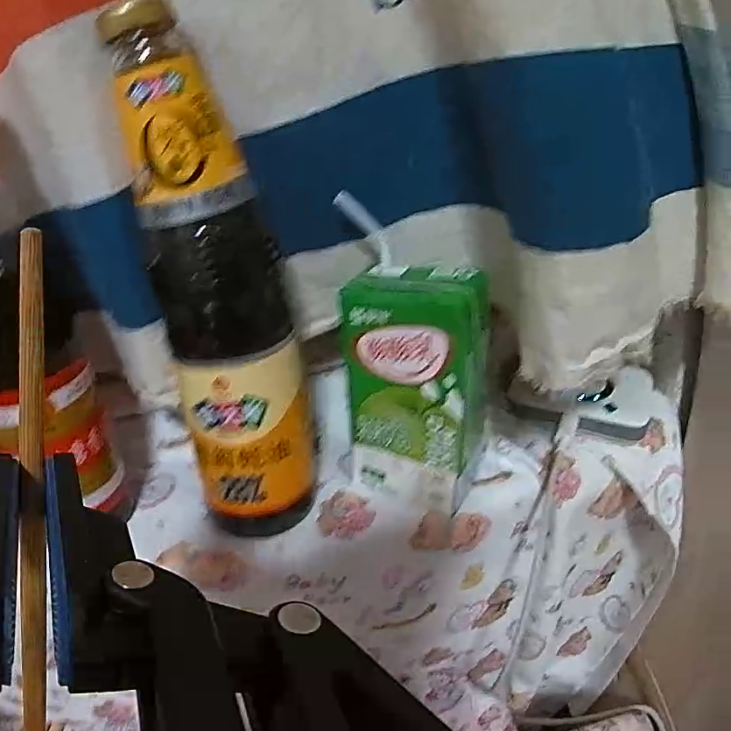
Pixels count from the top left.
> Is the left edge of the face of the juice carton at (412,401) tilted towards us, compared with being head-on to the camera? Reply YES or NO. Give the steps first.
Normal (right, down, forward): [-0.47, 0.43, -0.77]
Result: NO
